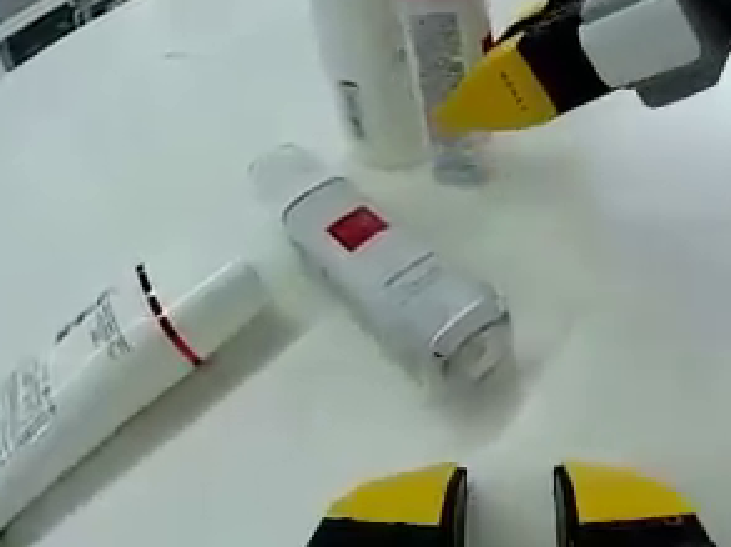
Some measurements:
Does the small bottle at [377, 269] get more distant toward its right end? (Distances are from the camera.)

No.

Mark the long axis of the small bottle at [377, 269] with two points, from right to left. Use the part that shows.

[497, 379] and [263, 154]

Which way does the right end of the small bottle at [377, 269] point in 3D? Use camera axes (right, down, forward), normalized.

[0.53, 0.52, -0.66]

